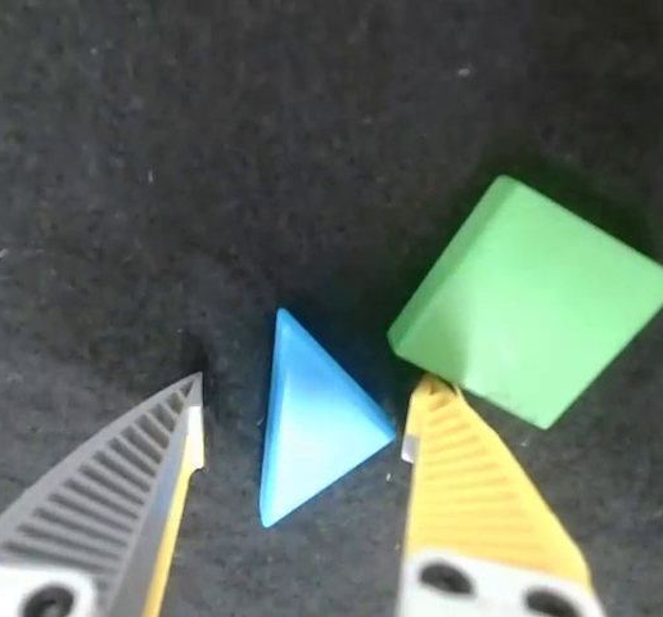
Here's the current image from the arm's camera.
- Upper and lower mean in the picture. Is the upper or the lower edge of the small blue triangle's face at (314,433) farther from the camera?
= The lower edge
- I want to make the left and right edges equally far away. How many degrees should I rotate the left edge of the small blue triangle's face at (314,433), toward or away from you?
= Turn it away from me by 5 degrees
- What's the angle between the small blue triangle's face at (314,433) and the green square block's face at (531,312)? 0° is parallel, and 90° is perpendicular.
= 4 degrees
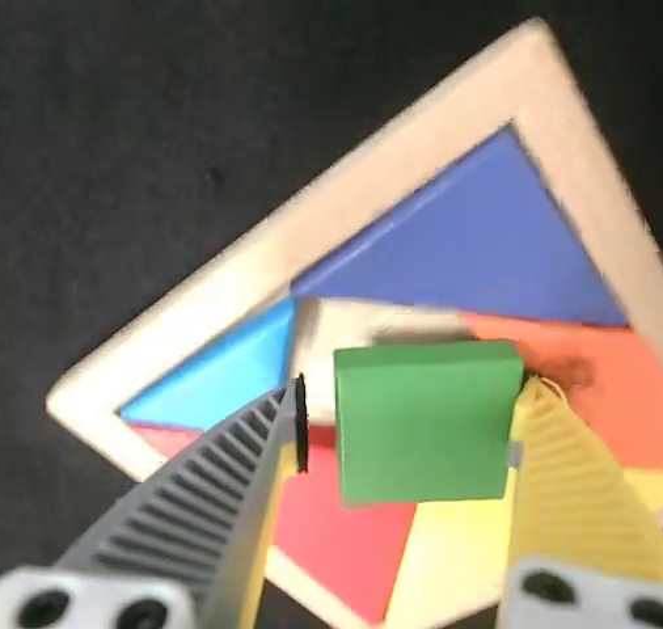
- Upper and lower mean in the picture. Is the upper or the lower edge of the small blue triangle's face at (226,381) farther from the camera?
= The lower edge
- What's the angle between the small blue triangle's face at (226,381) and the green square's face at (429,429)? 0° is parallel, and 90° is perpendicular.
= 3 degrees
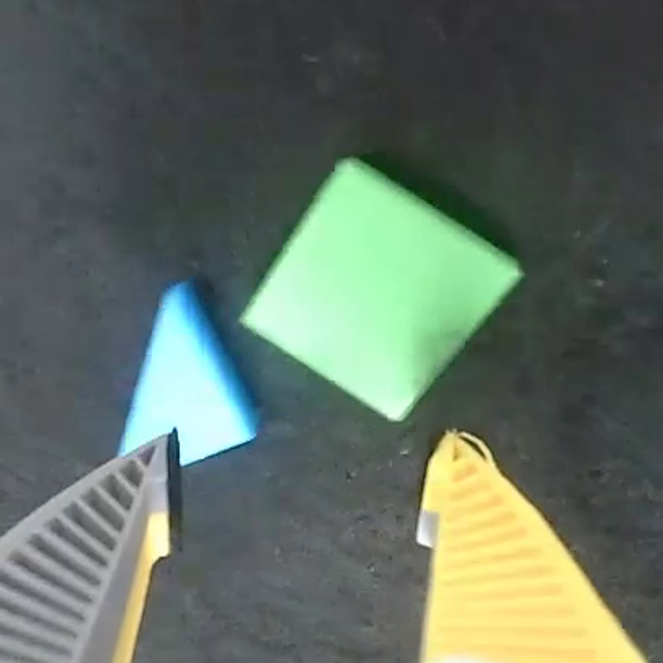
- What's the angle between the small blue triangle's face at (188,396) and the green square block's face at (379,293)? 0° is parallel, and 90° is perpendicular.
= 2 degrees
